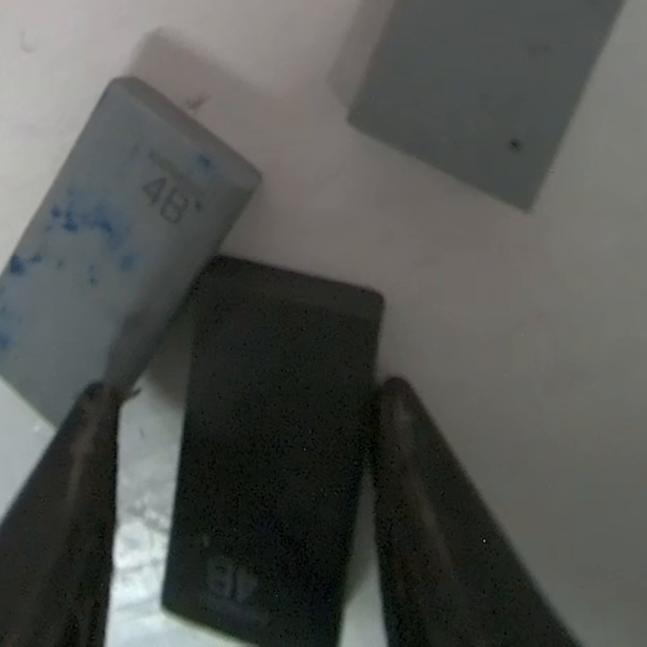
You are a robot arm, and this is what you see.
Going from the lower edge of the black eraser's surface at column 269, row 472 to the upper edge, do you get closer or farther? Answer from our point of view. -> Closer
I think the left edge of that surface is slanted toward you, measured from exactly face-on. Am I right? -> No
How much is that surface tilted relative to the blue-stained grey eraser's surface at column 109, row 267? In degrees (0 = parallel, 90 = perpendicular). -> 0°
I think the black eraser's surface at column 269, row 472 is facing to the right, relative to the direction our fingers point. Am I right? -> No
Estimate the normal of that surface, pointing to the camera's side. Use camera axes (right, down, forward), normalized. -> [-0.11, 0.34, -0.93]
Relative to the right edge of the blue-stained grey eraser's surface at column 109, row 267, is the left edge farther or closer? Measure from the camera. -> Farther
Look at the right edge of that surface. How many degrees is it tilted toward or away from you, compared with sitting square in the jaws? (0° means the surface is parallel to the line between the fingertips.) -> Toward by 13°
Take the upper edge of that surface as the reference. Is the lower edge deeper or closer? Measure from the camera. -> Deeper
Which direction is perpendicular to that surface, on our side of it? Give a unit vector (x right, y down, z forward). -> [-0.12, 0.34, -0.93]
